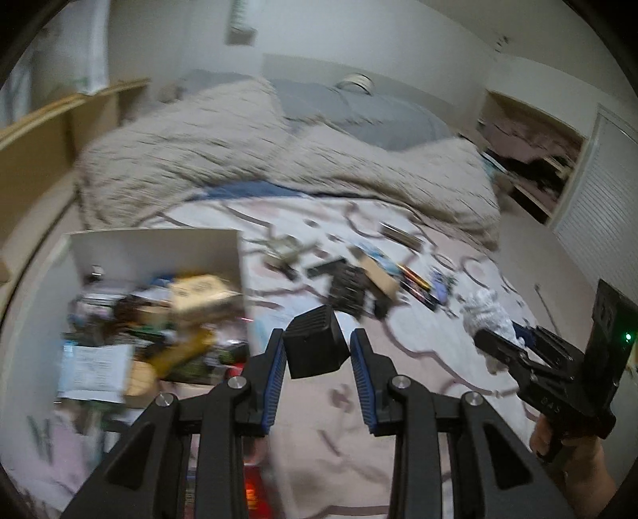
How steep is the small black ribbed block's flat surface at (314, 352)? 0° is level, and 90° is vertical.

51 deg.

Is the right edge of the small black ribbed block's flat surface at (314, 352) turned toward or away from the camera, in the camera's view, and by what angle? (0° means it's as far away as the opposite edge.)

4 deg toward.

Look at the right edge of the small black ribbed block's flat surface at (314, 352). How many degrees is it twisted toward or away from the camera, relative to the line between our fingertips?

3 deg toward.

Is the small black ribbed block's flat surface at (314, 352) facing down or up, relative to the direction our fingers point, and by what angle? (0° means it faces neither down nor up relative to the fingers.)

9 deg up.

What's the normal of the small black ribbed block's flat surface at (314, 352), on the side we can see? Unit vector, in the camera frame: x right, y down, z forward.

[-0.04, 0.05, -1.00]

